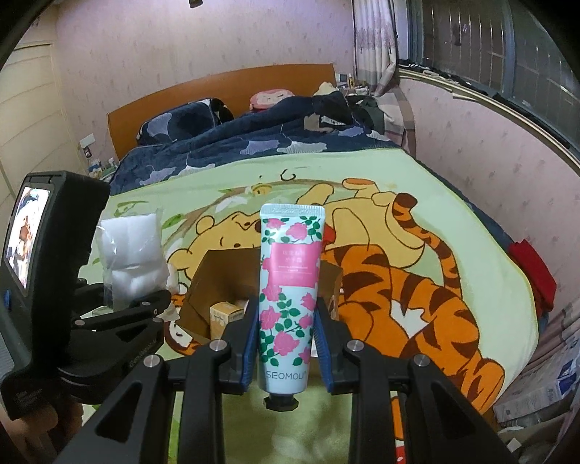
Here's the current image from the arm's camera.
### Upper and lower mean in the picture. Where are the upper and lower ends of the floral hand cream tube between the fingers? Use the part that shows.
(294, 204) and (281, 410)

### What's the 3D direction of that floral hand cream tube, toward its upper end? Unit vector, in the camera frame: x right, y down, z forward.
x=0.06, y=-0.96, z=0.29

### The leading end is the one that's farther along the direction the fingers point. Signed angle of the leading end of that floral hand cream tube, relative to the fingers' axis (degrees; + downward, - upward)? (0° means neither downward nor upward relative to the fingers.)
-62

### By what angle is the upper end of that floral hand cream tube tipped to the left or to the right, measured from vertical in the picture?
to the right by 4 degrees

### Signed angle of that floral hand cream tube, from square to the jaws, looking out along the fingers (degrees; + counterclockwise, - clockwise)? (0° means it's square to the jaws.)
-4

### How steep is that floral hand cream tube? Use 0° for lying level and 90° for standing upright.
29 degrees

